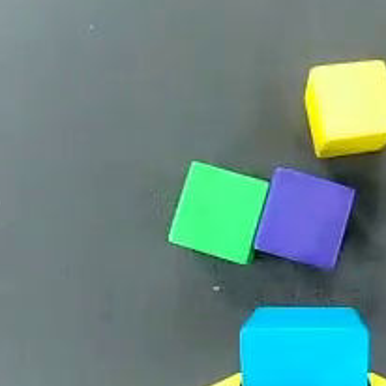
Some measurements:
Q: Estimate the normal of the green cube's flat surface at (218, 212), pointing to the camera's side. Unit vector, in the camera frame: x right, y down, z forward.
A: x=-0.22, y=-0.13, z=-0.97
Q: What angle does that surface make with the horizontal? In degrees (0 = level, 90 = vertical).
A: 1°
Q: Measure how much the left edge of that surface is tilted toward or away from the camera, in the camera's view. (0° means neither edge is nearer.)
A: away from the camera by 9°
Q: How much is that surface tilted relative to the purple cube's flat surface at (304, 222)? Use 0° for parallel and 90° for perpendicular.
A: 1°
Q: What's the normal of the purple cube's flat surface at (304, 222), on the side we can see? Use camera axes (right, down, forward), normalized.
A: x=-0.21, y=-0.14, z=-0.97
